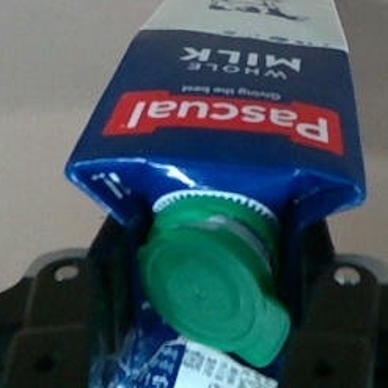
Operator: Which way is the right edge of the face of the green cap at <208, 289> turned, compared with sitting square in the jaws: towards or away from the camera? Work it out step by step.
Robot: Normal (right, down, forward): (-0.34, 0.47, -0.81)
Line between the fingertips: (0.99, 0.00, -0.11)
Result: towards
